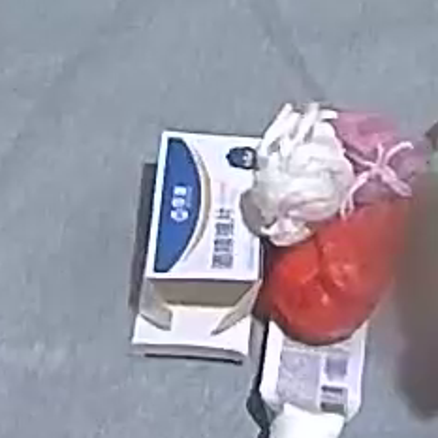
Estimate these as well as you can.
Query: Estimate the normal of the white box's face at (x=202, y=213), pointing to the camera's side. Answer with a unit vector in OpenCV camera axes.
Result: x=-0.01, y=-0.64, z=-0.77
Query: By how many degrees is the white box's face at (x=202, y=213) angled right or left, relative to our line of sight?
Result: 1 degree left.
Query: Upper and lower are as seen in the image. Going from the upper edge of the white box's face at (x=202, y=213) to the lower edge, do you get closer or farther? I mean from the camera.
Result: Closer.
